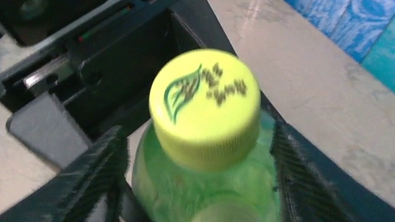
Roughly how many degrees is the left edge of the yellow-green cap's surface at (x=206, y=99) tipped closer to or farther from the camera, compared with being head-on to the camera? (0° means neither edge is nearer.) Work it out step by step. Normal (right, down, forward): [-0.08, -0.47, -0.88]
Result: 4° farther from the camera
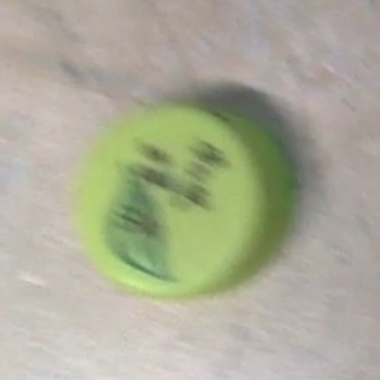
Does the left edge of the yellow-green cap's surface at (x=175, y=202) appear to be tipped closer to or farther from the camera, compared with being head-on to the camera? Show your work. Normal (right, down, forward): [-0.43, -0.05, -0.90]
Result: farther from the camera
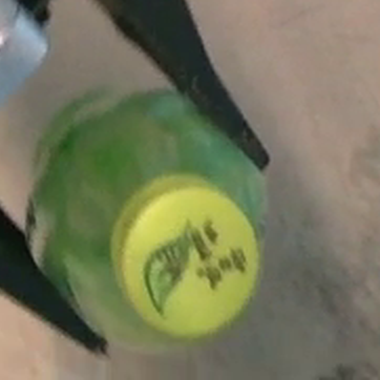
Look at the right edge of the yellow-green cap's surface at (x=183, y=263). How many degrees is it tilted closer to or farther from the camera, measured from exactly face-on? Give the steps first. Normal (right, down, forward): [0.20, 0.13, -0.97]
Result: 12° farther from the camera
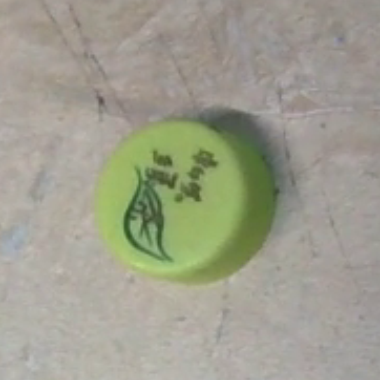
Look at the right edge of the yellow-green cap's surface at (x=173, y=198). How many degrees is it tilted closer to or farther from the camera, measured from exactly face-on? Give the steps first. Normal (right, down, forward): [-0.45, -0.18, -0.88]
Result: 28° closer to the camera
